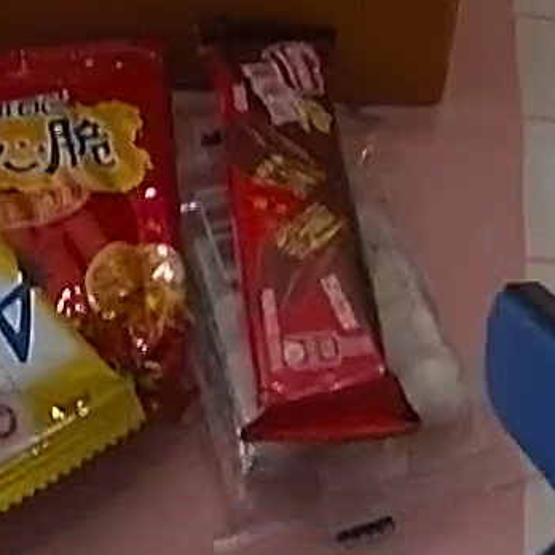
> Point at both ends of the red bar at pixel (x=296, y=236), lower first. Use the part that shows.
(x=331, y=447) and (x=260, y=25)
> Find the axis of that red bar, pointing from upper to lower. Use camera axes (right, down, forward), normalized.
(0.12, 0.79, -0.61)
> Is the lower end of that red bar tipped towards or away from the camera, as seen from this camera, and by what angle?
Towards by 41°.
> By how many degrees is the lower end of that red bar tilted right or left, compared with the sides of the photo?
Right by 9°.
